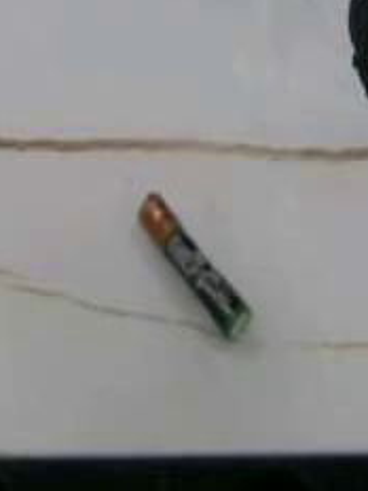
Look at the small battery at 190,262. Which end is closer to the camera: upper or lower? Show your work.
Ends: upper 143,201; lower 241,326
Axis, lower to upper (right, down, forward): [-0.65, -0.62, 0.43]
Result: Lower.
